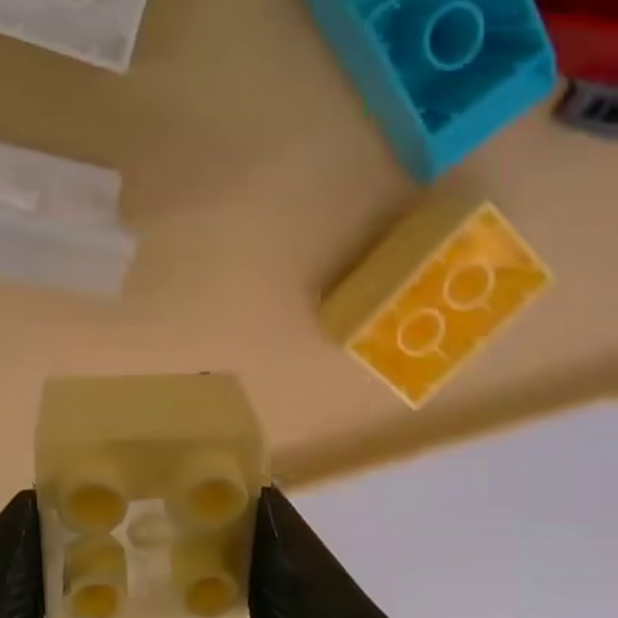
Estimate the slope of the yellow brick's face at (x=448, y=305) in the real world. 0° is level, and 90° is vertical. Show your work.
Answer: Normal (right, down, forward): [0.35, 0.34, -0.87]
Up: [0.37, 0.39, -0.84]
Result: 4 deg
